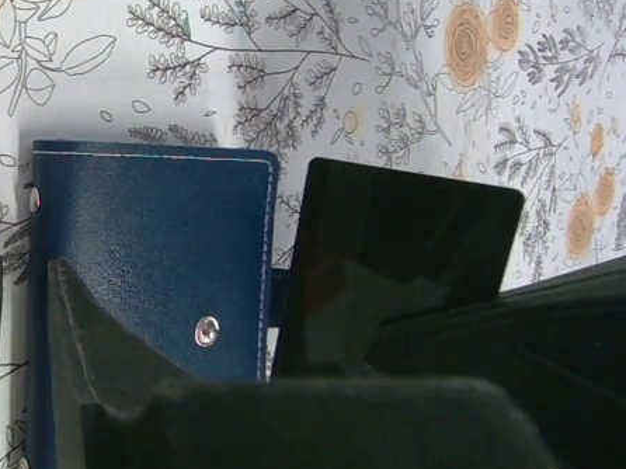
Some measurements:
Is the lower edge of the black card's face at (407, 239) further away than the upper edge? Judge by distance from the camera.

yes

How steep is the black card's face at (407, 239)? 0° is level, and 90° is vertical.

67°

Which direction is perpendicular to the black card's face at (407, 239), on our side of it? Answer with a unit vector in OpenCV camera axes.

x=-0.21, y=0.29, z=-0.94

